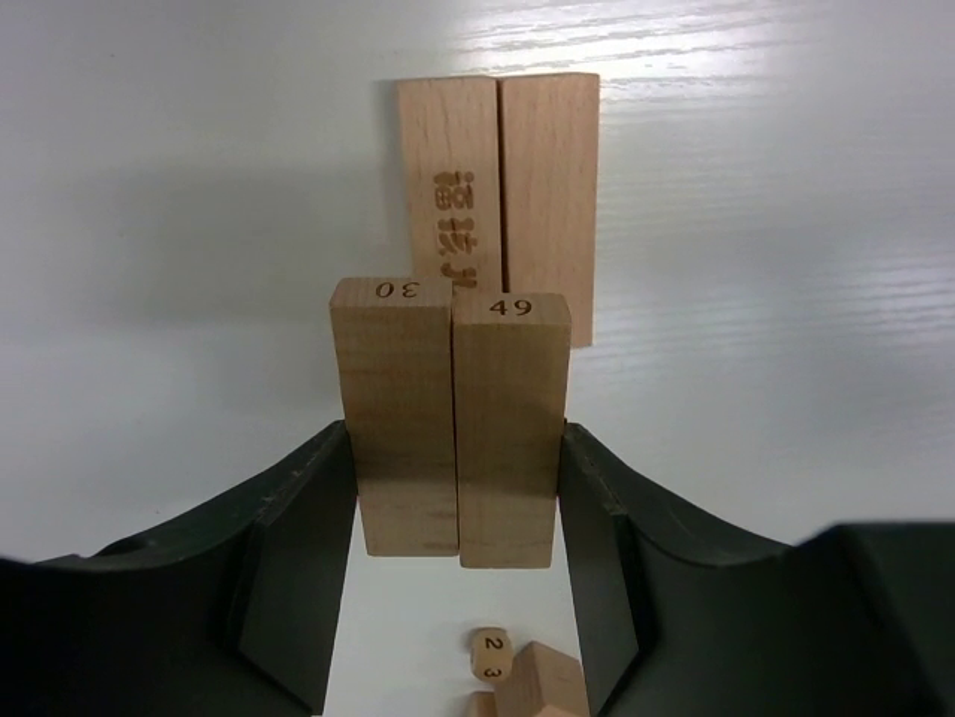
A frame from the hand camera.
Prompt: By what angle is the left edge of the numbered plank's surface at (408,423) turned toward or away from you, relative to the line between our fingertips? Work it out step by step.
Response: Normal (right, down, forward): [-0.02, 0.51, -0.86]
Line between the fingertips: [1.00, -0.01, -0.01]
Result: 1 degree away.

